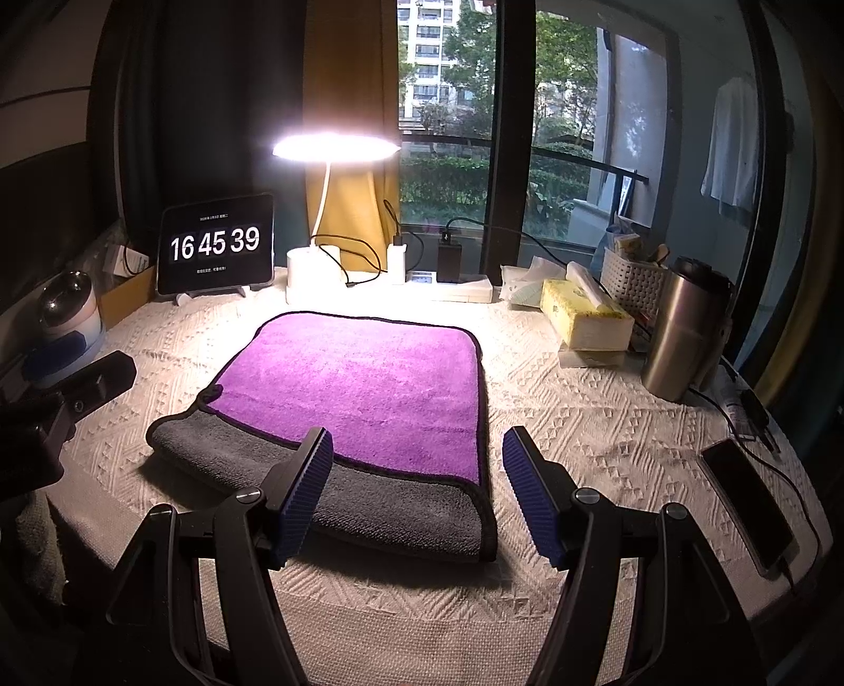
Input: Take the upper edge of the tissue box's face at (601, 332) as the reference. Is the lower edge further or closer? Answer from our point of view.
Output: Further.
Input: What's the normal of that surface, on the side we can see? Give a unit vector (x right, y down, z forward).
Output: (-0.03, 0.48, -0.88)
